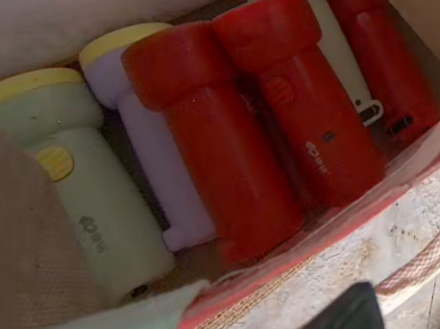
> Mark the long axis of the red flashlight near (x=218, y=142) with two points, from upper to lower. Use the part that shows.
(x=163, y=30) and (x=272, y=250)
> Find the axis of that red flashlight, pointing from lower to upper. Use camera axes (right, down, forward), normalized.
[-0.44, -0.90, 0.03]
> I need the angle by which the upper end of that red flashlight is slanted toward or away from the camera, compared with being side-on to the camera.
Away by 3 degrees.
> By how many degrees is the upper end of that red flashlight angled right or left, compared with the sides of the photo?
Left by 26 degrees.
